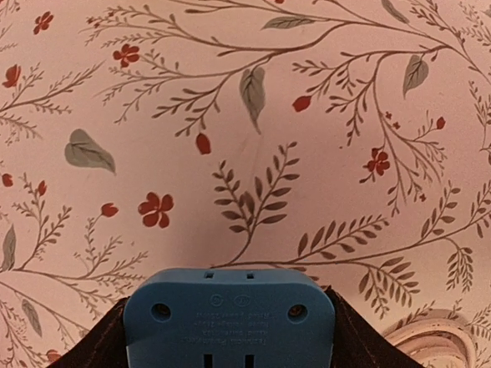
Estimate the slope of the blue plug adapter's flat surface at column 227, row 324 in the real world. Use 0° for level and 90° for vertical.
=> 1 degree
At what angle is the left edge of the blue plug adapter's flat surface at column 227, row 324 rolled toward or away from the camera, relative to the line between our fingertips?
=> 0 degrees
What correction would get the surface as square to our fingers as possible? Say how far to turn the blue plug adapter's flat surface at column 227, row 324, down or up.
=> turn it 32 degrees down
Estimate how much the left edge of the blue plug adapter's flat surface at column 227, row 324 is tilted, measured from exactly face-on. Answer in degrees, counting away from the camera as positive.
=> 0
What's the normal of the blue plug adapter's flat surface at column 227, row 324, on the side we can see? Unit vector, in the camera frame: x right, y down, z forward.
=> (0.06, -0.06, -1.00)
